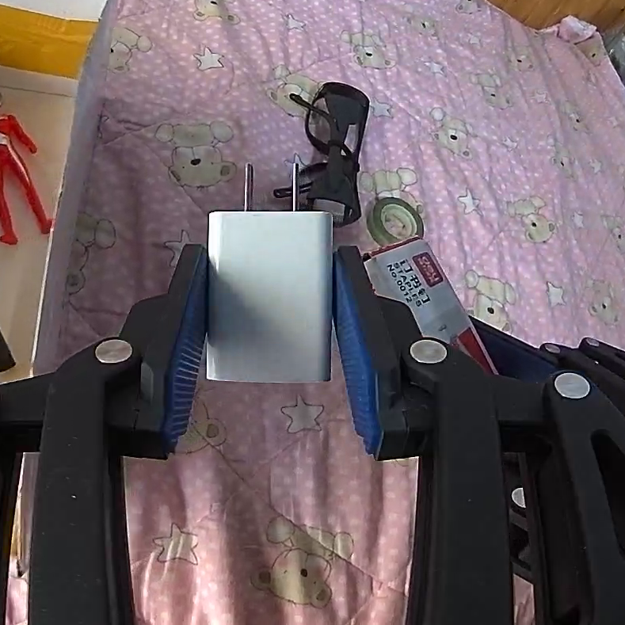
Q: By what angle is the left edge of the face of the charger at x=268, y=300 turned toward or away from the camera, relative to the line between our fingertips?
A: Away from the camera by 4°
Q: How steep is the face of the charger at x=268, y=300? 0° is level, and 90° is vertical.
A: 35°
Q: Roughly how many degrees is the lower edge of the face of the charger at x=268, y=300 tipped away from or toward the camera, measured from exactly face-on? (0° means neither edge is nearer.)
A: Away from the camera by 9°
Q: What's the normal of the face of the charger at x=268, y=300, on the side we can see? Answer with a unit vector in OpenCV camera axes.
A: (0.03, 0.17, -0.98)
